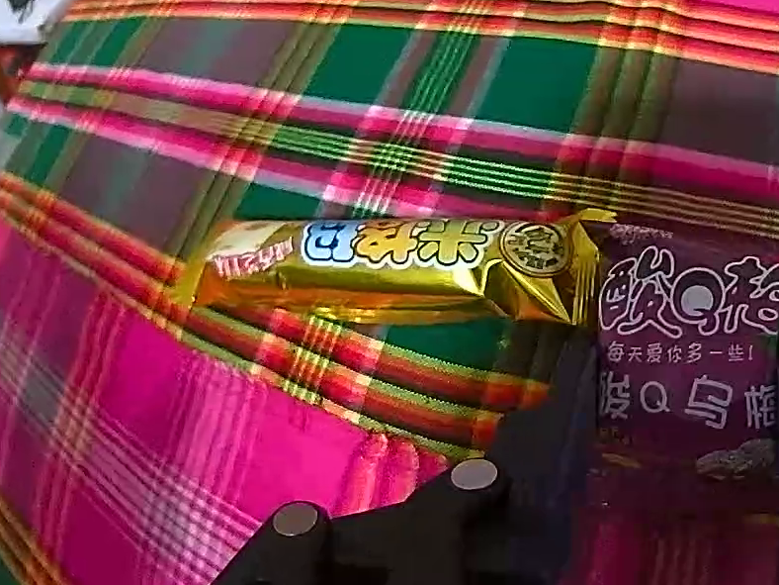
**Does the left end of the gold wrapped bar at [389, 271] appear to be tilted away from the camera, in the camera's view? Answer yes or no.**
yes

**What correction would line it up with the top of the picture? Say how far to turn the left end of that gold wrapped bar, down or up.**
turn it down by 2°

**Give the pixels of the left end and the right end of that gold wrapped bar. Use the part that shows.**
[177, 260] and [605, 274]

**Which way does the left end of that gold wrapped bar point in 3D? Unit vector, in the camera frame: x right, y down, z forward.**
x=-0.90, y=-0.03, z=0.44

